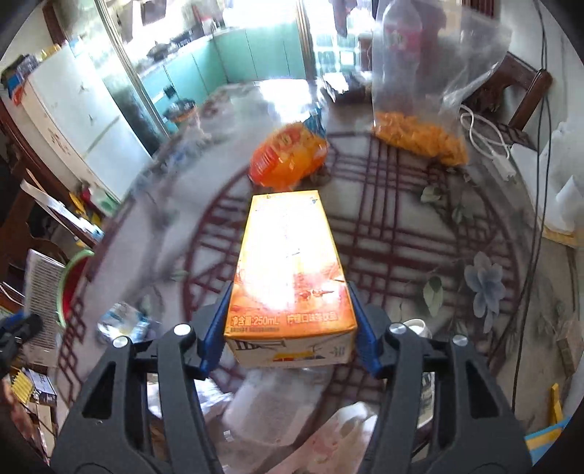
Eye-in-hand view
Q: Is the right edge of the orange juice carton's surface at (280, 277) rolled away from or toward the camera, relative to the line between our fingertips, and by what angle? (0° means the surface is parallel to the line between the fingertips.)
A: toward by 4°
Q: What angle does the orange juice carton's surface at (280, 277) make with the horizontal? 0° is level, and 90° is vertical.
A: 23°
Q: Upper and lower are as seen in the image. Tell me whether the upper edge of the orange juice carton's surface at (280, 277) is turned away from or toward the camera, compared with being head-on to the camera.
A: away
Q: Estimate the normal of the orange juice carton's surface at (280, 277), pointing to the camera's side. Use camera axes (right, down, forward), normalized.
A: [-0.06, -0.78, -0.62]
